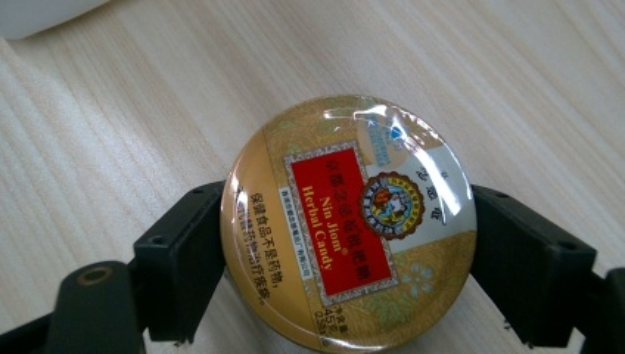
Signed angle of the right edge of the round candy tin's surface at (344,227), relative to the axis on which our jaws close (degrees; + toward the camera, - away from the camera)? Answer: -2
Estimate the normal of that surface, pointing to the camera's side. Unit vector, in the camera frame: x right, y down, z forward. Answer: (0.05, -0.16, -0.99)
